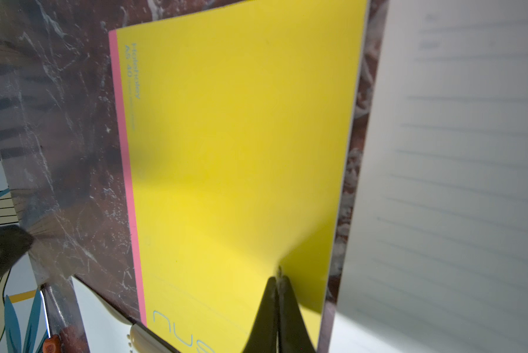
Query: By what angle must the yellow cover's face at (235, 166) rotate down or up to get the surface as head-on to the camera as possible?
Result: turn it up by 12 degrees
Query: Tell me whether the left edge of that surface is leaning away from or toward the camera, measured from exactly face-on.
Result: away from the camera
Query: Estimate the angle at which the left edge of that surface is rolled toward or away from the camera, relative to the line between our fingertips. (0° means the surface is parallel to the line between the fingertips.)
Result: away from the camera by 27 degrees
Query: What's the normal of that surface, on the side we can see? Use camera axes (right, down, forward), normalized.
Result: (-0.52, 0.21, -0.83)
